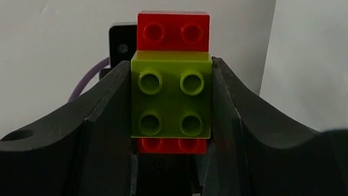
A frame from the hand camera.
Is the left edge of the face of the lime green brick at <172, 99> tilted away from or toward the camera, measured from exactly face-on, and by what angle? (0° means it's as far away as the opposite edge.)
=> Away by 3°
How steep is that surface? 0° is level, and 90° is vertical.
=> 86°
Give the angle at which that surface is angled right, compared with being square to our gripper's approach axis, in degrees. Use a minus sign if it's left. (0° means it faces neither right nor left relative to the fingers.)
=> 0
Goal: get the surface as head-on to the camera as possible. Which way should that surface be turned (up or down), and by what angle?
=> Turn it up by 18°
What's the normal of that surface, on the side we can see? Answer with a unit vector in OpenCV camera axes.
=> (-0.04, 0.30, -0.95)
